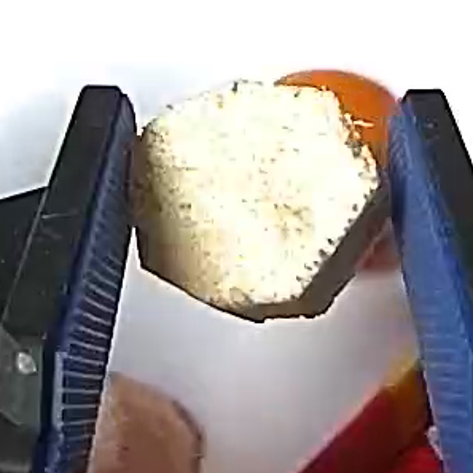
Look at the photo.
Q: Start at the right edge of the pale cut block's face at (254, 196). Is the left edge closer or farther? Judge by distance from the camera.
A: Farther.
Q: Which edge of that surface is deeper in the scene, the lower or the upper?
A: The upper edge.
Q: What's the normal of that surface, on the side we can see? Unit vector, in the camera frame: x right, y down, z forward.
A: x=-0.21, y=-0.27, z=-0.94
